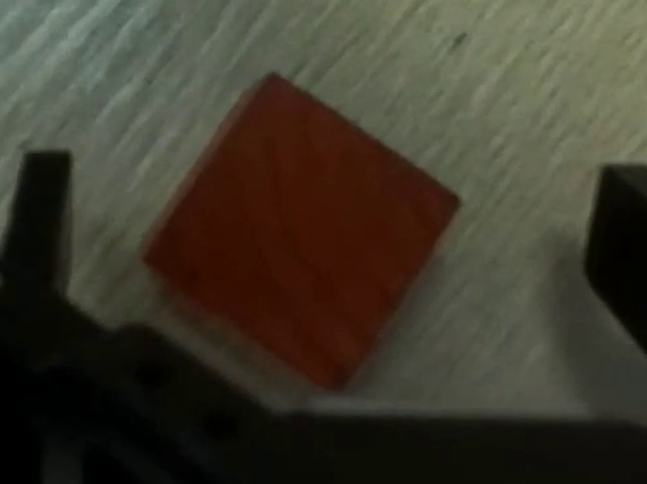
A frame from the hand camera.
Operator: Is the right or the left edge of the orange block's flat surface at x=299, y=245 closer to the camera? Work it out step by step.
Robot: Normal (right, down, forward): [0.16, 0.03, -0.99]
Result: The left edge.
